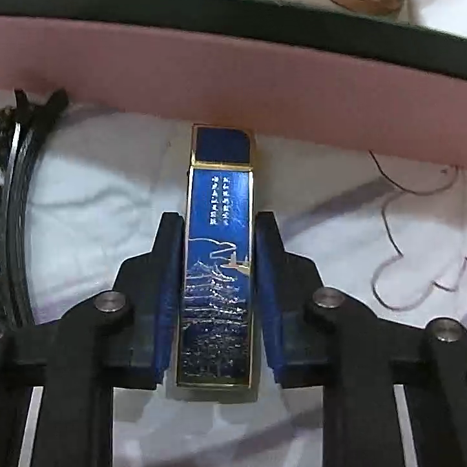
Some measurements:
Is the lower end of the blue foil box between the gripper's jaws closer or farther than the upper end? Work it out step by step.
Ends: lower column 209, row 388; upper column 223, row 126
Axis, upper to lower (right, down, forward): [-0.03, 0.97, -0.25]
Result: Closer
